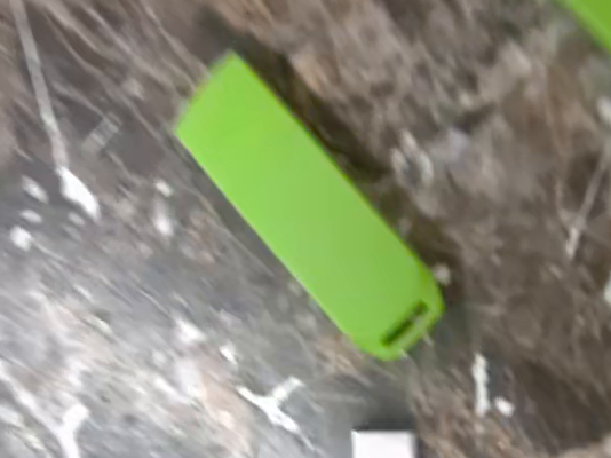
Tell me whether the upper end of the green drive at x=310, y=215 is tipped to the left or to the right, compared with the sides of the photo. Left
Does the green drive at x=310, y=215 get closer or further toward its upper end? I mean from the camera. Further
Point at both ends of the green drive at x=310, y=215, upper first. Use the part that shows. x=200, y=78 and x=416, y=346
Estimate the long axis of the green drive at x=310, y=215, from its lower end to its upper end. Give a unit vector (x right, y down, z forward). [-0.65, -0.74, 0.14]
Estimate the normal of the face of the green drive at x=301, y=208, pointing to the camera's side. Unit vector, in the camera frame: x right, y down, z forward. [-0.26, 0.04, -0.97]
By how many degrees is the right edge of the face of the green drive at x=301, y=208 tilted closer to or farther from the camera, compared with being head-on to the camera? 15 degrees closer
